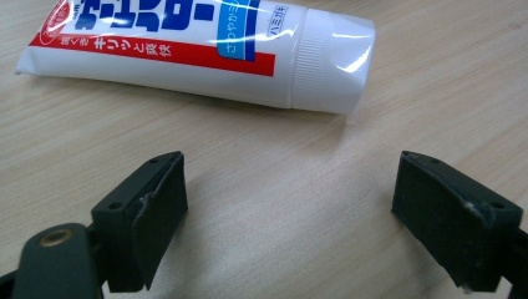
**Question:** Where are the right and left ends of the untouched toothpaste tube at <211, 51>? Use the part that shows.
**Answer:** <369, 64> and <8, 35>

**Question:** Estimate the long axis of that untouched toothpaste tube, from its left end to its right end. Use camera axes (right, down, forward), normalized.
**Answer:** (0.97, 0.15, -0.19)

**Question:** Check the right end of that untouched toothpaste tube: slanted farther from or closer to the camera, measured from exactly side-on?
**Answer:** closer

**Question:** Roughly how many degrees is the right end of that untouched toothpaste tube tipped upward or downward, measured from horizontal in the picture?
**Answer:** 5° down

